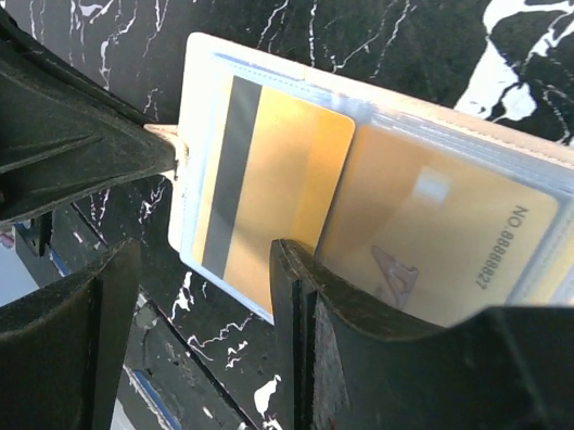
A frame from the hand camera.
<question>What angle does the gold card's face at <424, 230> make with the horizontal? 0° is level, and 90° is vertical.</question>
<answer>3 degrees.</answer>
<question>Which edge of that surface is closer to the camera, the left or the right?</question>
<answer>Right.</answer>
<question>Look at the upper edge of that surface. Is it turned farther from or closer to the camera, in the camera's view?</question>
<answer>Closer.</answer>
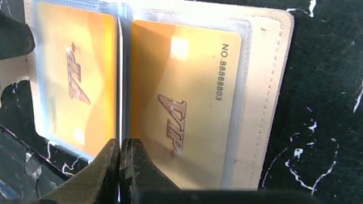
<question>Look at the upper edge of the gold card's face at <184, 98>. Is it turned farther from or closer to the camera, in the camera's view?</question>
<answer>Closer.</answer>
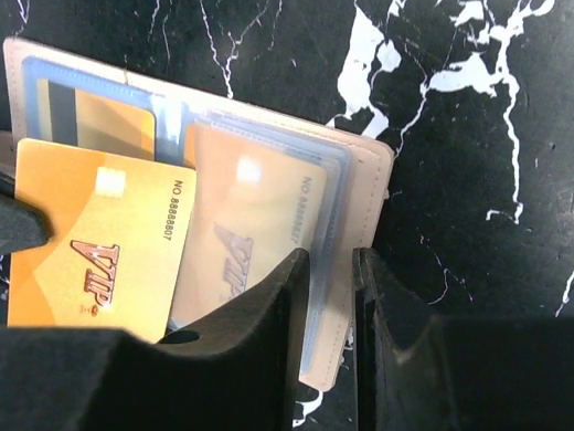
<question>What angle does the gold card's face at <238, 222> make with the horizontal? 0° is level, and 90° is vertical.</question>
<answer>6 degrees.</answer>
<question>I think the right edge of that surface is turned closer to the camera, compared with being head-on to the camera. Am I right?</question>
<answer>Yep.</answer>
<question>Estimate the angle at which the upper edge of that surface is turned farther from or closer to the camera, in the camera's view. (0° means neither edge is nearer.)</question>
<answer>Closer by 22 degrees.</answer>
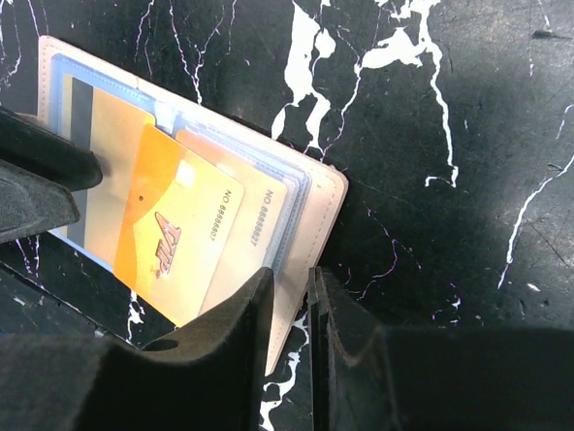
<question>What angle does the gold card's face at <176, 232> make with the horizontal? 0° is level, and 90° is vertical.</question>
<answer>2 degrees.</answer>
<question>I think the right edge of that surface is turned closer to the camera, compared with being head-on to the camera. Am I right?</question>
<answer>Yep.</answer>
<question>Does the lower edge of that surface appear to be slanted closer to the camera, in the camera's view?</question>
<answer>Nope.</answer>
